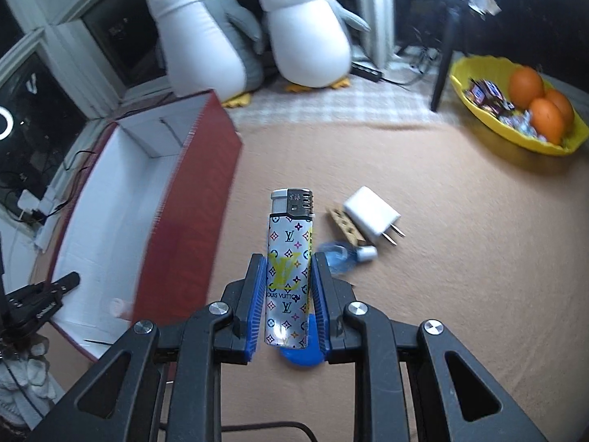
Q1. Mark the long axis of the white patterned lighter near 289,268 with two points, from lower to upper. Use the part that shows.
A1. 284,348 and 293,188

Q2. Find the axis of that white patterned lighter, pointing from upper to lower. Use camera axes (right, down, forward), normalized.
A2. [-0.05, 0.99, -0.09]

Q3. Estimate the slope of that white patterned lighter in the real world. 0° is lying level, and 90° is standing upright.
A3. 19 deg

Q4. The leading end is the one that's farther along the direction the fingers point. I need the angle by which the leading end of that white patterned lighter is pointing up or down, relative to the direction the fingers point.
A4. up by 64 deg

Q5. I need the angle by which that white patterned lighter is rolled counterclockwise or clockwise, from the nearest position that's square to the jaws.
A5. clockwise by 3 deg

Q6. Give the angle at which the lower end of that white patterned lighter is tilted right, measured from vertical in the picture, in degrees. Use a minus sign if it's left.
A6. -3

